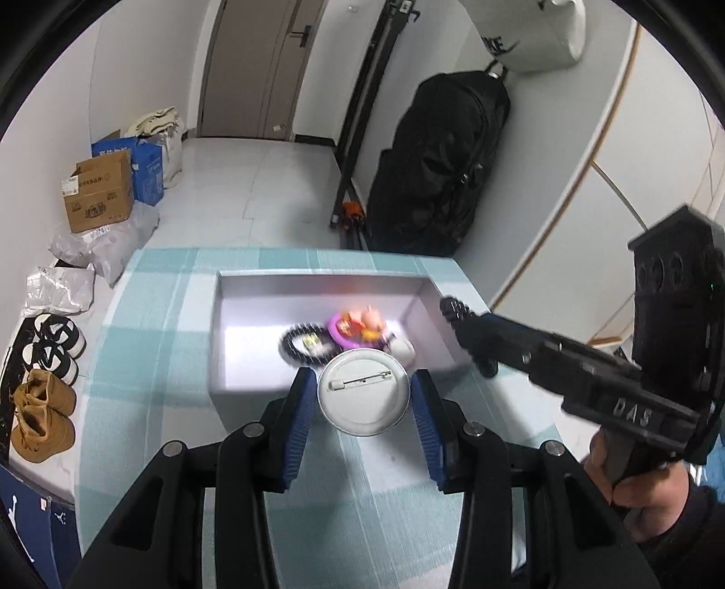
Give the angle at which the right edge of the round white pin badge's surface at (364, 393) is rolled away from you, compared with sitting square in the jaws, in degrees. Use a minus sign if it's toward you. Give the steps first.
Normal (right, down, forward): (0.00, -0.58, -0.81)
Line between the fingertips: (1.00, 0.01, 0.02)
Result: -1
